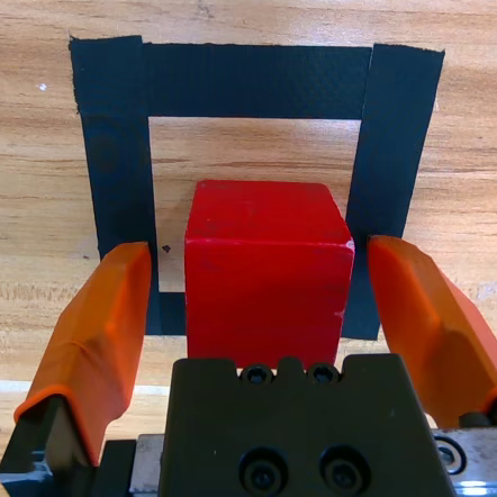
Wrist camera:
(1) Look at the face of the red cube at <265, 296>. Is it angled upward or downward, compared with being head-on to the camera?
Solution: down
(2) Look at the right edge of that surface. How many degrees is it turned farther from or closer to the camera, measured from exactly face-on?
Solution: farther by 3°
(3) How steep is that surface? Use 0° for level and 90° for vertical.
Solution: 0°
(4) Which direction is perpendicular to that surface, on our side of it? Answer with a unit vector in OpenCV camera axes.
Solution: (0.01, 0.50, -0.86)
